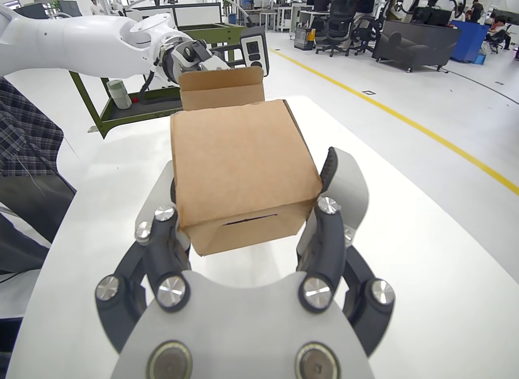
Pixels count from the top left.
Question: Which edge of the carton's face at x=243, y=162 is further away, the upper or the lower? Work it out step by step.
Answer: Normal (right, down, forward): [0.07, -0.38, -0.92]
Result: upper

